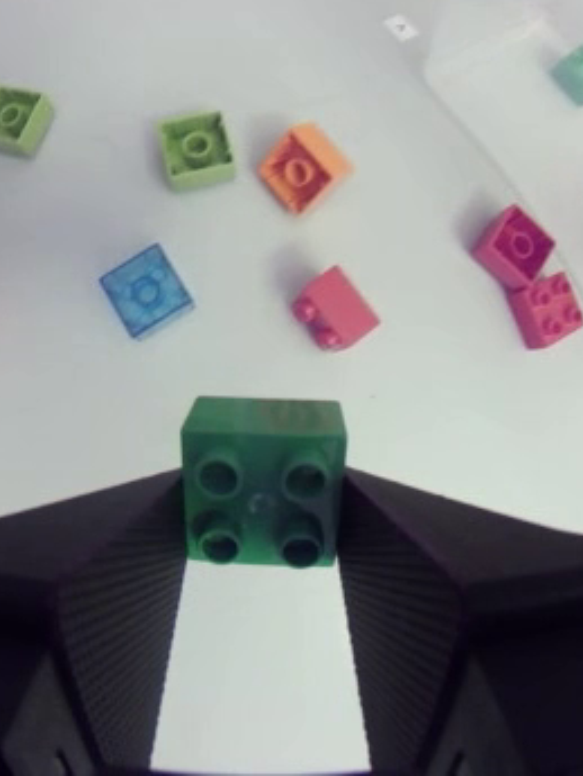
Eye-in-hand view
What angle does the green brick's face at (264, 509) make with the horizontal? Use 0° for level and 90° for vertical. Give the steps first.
Normal (right, down, forward): [-0.03, 0.29, -0.96]
Up: [0.10, 0.00, -0.99]
Result: 18 degrees.
